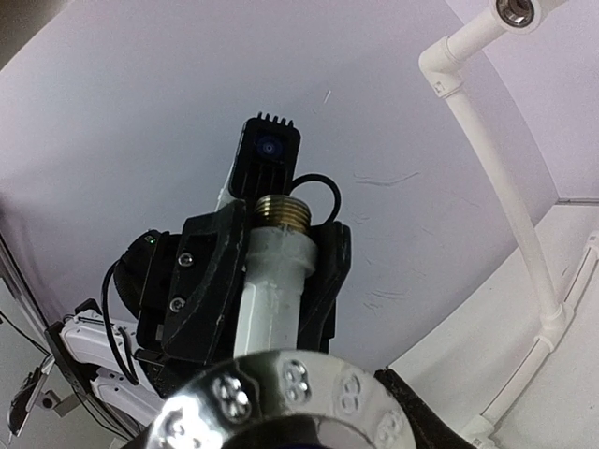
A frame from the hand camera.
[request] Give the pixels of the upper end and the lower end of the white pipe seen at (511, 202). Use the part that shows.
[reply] (452, 93) and (553, 318)
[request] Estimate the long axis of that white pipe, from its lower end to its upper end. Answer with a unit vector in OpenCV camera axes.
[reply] (-0.58, -0.80, -0.14)
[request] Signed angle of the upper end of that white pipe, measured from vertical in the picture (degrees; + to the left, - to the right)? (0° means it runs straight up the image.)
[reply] 24
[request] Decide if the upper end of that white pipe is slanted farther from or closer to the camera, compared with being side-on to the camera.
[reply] Closer to the camera.
